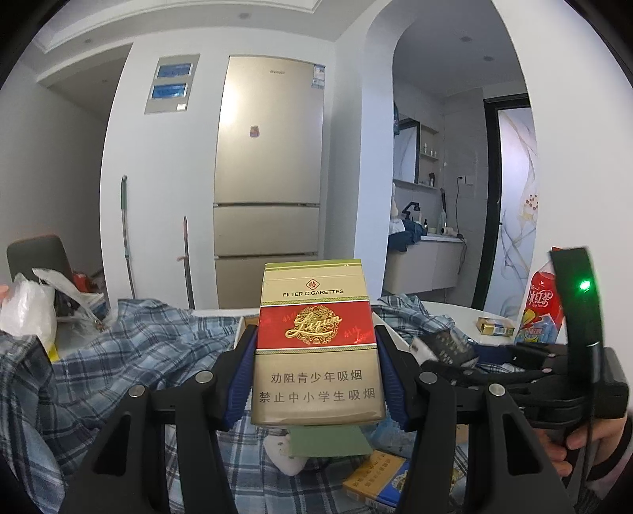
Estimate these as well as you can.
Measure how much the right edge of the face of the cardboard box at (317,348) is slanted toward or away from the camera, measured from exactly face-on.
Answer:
3° toward
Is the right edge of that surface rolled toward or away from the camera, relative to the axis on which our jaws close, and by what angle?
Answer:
4° toward
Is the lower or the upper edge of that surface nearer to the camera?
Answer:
Lower
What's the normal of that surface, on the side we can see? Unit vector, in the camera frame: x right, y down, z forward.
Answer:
[-0.05, -0.68, -0.73]
